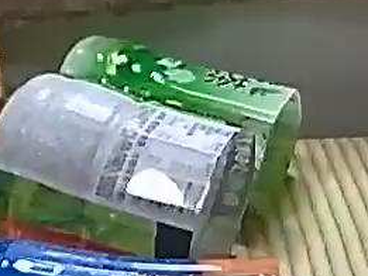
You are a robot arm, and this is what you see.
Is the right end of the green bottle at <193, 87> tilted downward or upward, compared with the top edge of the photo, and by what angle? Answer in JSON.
{"direction": "down", "degrees": 19}
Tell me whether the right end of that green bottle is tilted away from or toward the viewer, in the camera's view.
toward
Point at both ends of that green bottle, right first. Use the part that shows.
<314, 130> and <71, 46>
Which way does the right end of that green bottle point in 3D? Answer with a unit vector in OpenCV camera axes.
[0.87, 0.33, -0.36]
